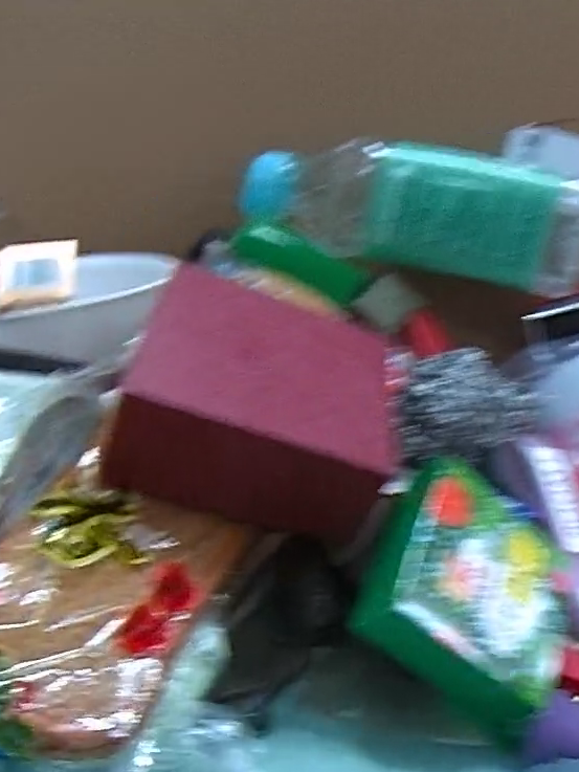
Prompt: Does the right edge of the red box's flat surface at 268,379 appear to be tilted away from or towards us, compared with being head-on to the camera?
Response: away from us

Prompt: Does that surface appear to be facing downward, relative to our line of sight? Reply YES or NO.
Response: NO

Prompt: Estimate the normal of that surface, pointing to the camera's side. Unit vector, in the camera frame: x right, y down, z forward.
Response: (0.40, -0.71, -0.59)

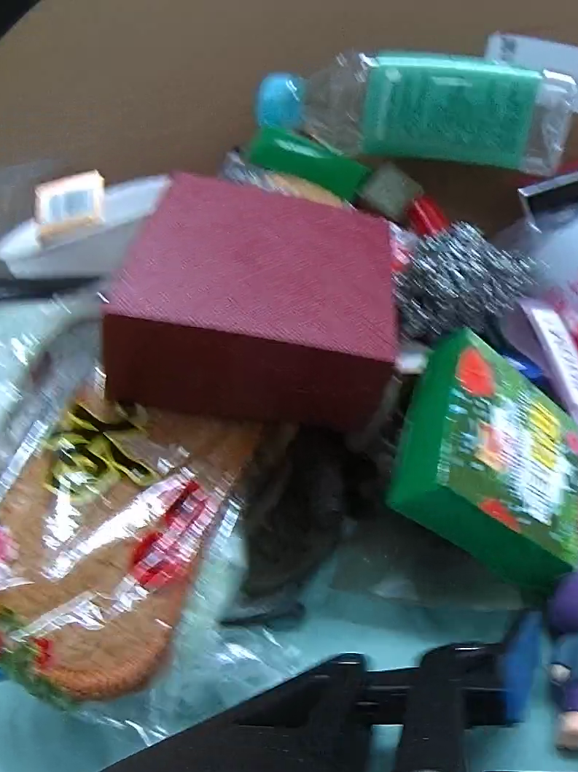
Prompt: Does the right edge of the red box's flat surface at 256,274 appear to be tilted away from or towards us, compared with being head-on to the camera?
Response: away from us

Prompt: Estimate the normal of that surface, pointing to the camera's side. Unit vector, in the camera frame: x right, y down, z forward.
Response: (0.23, -0.61, -0.76)

